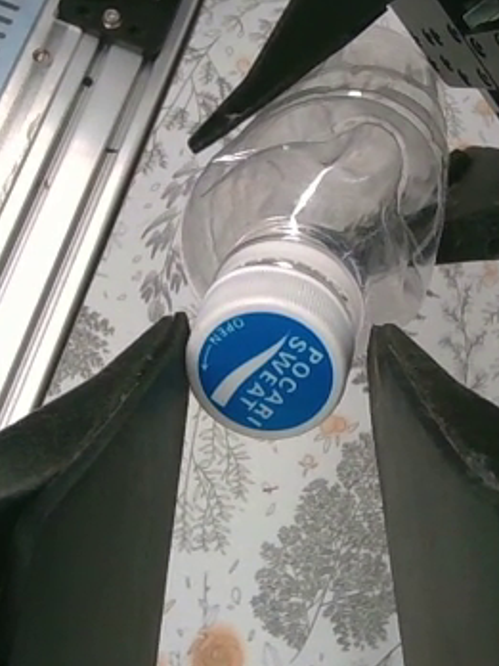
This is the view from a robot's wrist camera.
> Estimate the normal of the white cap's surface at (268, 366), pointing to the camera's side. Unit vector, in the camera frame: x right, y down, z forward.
x=-0.14, y=0.46, z=-0.88
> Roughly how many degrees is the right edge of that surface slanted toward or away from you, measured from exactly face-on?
8 degrees toward
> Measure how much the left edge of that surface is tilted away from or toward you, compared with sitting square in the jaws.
5 degrees away
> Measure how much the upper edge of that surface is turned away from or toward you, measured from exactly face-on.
30 degrees toward
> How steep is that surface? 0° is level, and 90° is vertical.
42 degrees
